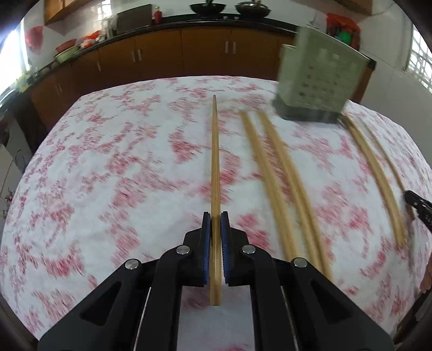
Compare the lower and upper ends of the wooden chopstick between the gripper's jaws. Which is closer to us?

lower

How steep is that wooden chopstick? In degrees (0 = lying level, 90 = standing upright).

1°

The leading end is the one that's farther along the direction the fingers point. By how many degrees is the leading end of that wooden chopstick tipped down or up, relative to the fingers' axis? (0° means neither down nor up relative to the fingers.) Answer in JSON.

{"direction": "up", "degrees": 37}

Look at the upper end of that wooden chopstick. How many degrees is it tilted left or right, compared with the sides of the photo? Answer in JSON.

{"direction": "left", "degrees": 1}

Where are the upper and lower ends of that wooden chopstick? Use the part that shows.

(214,95) and (216,305)

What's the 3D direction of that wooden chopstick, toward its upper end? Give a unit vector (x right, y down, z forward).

[-0.01, -0.79, 0.61]

